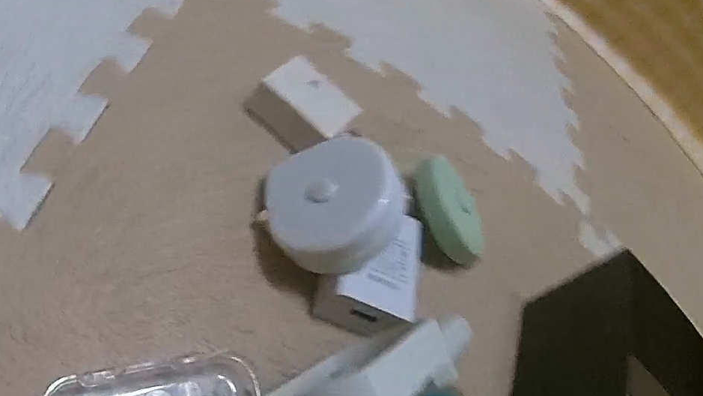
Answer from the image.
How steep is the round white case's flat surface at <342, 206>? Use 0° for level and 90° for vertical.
53°.
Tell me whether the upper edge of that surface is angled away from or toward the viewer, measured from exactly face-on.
Away from the viewer.
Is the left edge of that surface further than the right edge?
Yep.
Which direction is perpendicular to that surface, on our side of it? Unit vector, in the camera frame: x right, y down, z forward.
(-0.39, -0.58, -0.71)
